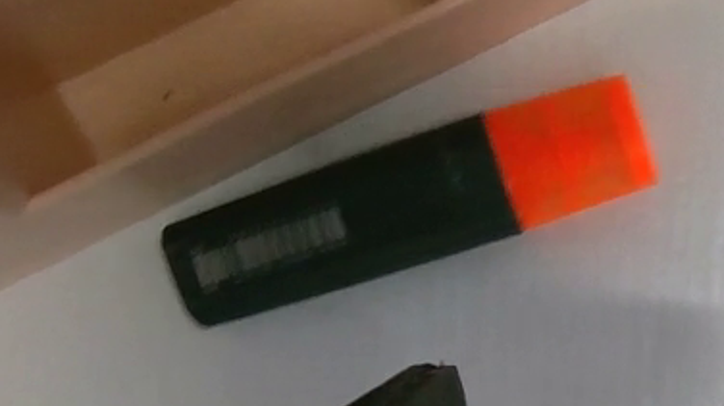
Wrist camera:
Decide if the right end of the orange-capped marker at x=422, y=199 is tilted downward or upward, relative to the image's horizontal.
Up.
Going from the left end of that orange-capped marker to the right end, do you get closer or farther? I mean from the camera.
Closer.
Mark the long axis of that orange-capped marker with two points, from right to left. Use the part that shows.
x=642, y=127 and x=174, y=282
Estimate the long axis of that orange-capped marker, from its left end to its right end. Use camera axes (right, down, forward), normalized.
(0.92, -0.33, -0.22)
